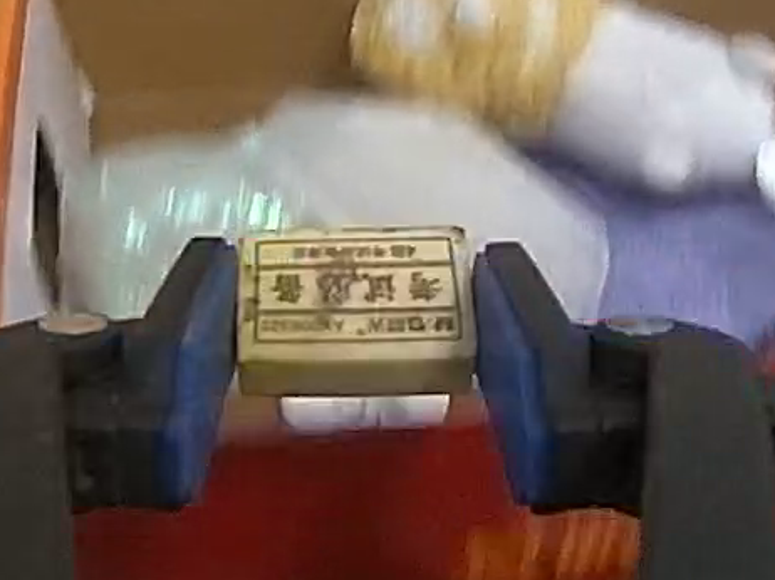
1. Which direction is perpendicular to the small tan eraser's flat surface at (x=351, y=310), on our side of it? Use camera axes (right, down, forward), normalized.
x=0.02, y=-0.52, z=-0.85
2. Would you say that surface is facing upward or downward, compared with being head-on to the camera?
Up.
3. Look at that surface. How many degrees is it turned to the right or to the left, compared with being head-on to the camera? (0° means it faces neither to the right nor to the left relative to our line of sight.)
0°.
